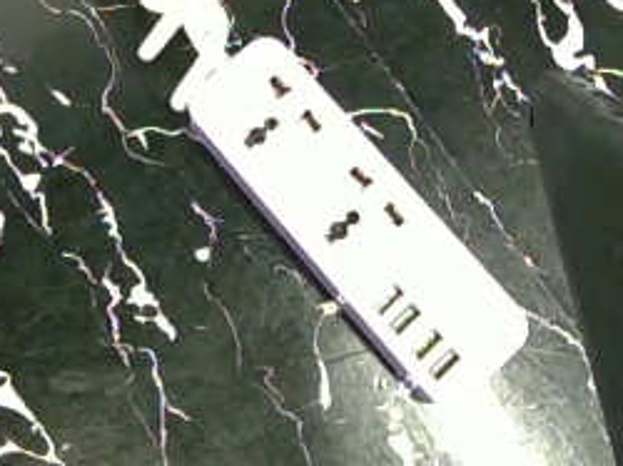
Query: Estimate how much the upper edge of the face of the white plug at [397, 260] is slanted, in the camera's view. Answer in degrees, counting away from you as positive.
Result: 1
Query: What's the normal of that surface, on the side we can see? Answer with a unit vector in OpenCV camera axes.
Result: (0.04, -0.05, -1.00)
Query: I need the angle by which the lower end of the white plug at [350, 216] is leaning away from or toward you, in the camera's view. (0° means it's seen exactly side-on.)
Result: 1 degree away
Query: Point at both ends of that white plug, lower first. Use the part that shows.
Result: [489, 380] and [223, 65]
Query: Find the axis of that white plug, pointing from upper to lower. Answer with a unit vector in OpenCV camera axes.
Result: (0.65, 0.76, 0.00)
